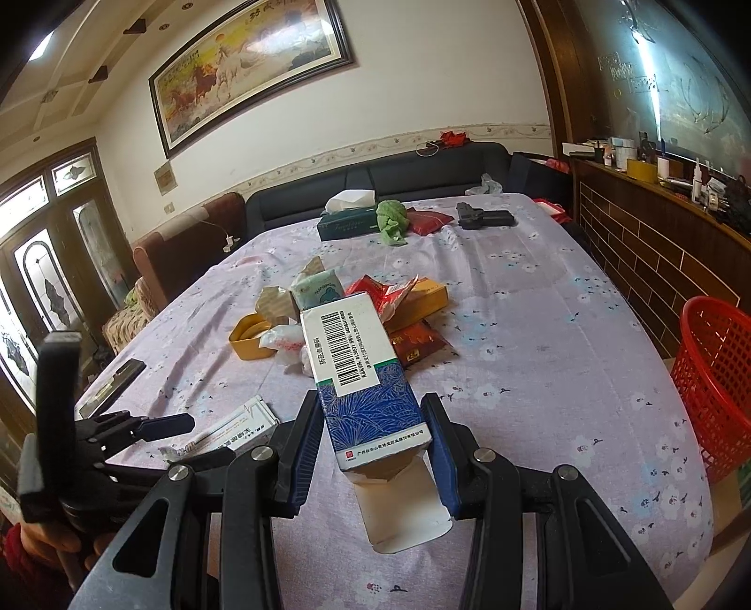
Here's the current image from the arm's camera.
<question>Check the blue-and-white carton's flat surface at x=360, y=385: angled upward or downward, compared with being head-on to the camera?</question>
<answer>Up.</answer>
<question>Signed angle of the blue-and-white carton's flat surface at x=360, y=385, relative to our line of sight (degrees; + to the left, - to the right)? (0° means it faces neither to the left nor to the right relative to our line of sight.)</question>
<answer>4</answer>
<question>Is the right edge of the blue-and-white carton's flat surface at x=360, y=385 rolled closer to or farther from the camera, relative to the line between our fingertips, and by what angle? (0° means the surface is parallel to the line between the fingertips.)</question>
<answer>2 degrees closer.</answer>
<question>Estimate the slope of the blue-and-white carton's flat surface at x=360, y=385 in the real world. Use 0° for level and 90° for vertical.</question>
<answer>18 degrees.</answer>
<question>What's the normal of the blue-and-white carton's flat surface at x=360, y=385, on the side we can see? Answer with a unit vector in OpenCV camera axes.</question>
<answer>(-0.02, -0.69, -0.72)</answer>
